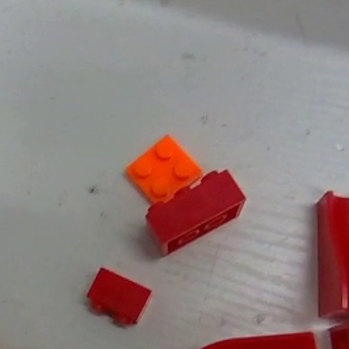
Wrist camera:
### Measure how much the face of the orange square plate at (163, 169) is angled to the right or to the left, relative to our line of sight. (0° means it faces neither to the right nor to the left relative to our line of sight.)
3 degrees left.

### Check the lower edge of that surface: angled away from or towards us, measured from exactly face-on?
Towards.

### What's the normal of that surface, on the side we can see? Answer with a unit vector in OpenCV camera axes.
(-0.03, -0.32, -0.95)

